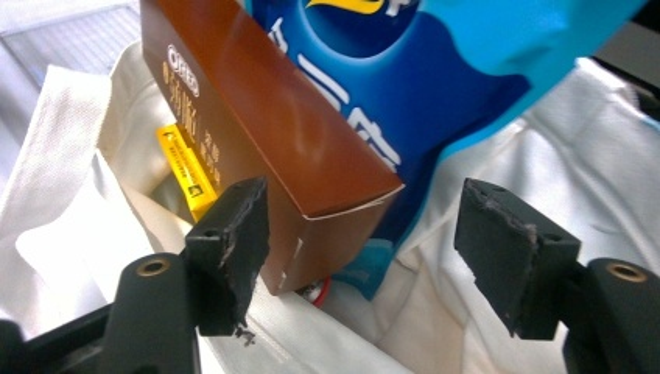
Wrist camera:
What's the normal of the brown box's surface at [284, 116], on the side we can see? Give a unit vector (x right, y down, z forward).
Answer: [0.22, -0.63, -0.75]
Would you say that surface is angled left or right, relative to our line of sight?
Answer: Right.
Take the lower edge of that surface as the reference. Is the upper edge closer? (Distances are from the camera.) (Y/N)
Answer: N
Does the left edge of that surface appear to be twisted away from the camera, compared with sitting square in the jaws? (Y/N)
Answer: N
